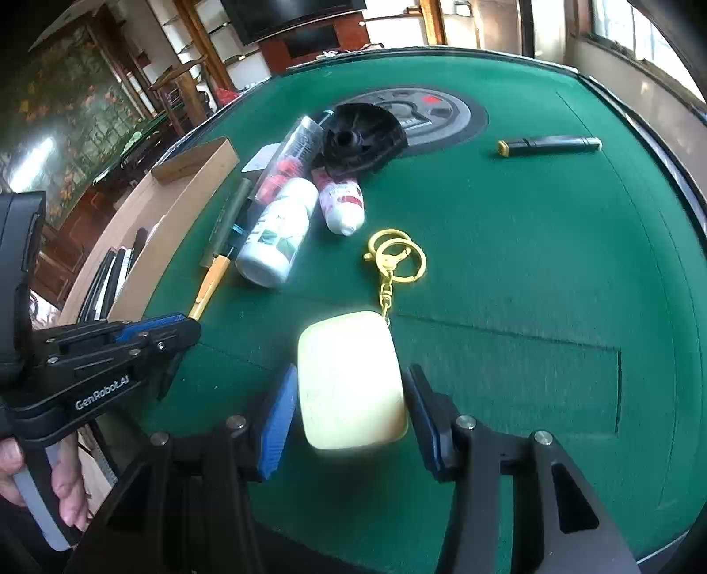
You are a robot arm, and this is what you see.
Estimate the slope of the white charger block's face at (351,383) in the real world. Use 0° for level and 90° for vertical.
4°
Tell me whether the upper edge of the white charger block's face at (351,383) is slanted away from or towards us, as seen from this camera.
Away
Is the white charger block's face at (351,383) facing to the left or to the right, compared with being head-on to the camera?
Left
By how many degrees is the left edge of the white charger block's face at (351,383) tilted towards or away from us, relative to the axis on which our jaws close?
12° away
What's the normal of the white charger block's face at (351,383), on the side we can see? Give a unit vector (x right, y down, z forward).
[-0.20, -0.57, -0.80]
